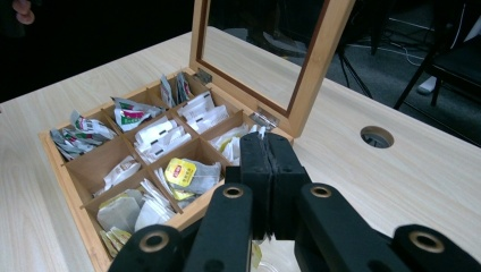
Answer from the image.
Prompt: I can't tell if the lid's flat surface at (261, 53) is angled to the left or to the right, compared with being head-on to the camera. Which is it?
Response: left

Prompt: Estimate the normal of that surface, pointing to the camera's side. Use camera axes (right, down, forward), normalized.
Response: [-0.72, 0.25, -0.65]

